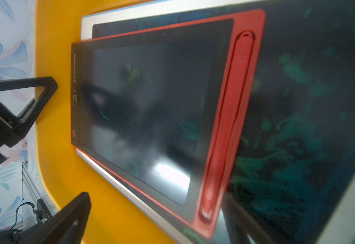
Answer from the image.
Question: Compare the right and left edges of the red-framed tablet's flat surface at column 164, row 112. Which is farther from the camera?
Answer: the left edge

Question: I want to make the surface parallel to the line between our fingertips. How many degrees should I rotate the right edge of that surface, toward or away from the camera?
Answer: turn it 35 degrees away from the camera

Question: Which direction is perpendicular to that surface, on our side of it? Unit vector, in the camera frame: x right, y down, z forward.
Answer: x=-0.46, y=0.09, z=-0.89

